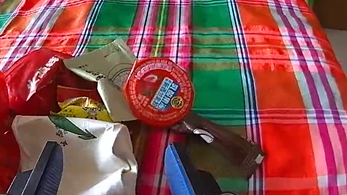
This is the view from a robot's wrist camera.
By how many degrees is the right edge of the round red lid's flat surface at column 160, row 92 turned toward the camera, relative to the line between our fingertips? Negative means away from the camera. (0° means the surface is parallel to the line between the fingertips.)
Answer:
24
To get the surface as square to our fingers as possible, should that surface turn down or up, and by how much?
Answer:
turn it 1° up
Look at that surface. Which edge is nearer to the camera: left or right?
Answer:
right
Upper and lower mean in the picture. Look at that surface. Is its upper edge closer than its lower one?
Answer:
yes
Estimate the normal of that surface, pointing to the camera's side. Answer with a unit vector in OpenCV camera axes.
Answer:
x=-0.19, y=0.30, z=-0.94
